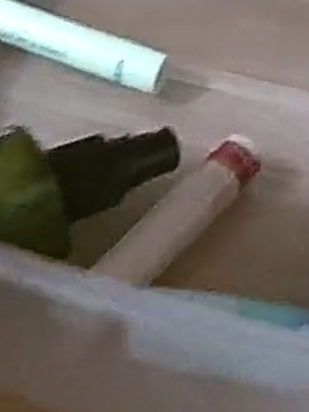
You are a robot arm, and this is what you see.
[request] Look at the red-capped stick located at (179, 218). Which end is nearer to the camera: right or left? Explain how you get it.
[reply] Ends: right (251, 147); left (107, 288)
Axis, left to right (right, down, forward): x=0.64, y=-0.61, z=0.46
Result: the left end
